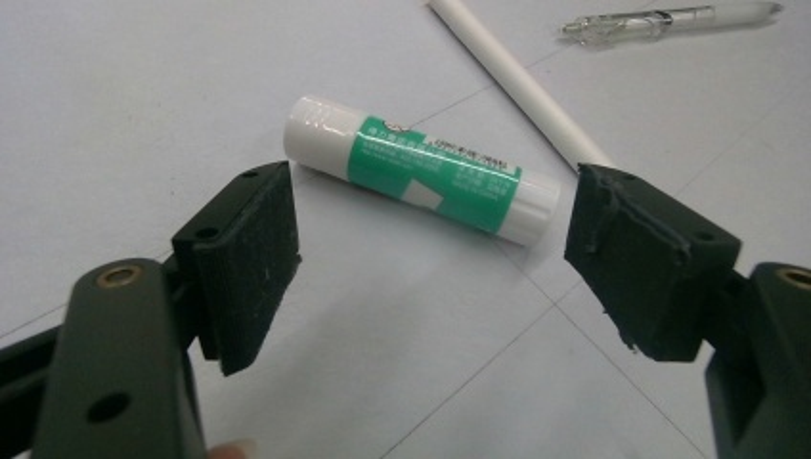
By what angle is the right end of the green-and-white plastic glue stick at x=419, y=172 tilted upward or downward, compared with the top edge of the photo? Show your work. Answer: Ends: right x=551, y=220; left x=285, y=123
Result: Down by 20 degrees
